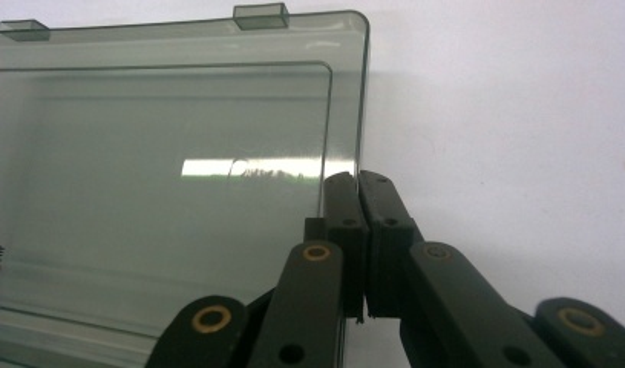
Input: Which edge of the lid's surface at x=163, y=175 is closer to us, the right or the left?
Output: right
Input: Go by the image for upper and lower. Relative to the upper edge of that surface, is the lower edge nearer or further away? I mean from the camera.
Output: nearer
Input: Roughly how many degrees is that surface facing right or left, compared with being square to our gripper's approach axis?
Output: 15 degrees left
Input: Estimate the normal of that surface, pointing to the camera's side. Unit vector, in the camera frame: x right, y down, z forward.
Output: [-0.25, -0.18, -0.95]
